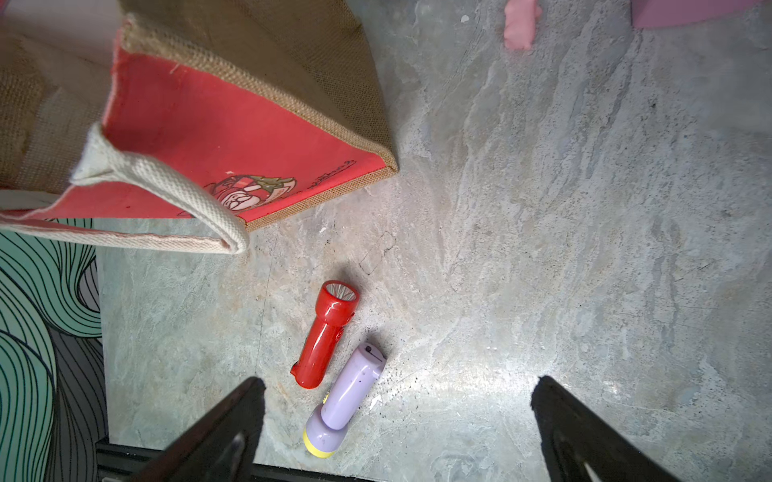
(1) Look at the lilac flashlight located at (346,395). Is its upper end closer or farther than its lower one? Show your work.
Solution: Ends: upper (374,346); lower (313,454)
Axis, lower to upper (right, down, forward): x=0.50, y=-0.85, z=-0.14
Result: closer
